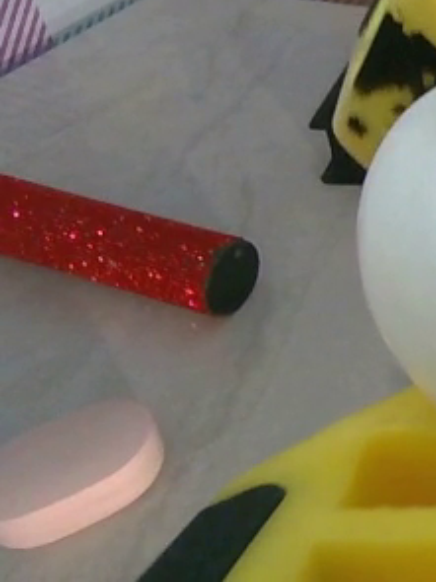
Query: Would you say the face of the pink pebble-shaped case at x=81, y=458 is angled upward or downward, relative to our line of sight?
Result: up
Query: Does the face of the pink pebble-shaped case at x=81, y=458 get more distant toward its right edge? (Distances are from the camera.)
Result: no
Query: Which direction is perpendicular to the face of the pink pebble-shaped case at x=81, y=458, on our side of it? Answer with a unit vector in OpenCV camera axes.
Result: [-0.26, -0.70, -0.66]
